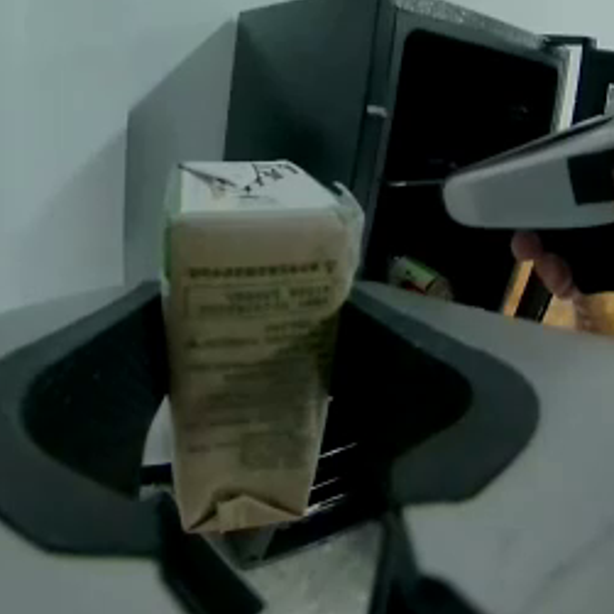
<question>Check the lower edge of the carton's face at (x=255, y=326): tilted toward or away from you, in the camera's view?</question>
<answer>away from me</answer>
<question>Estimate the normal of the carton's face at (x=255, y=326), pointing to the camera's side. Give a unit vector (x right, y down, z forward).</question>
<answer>[0.21, 0.56, -0.80]</answer>
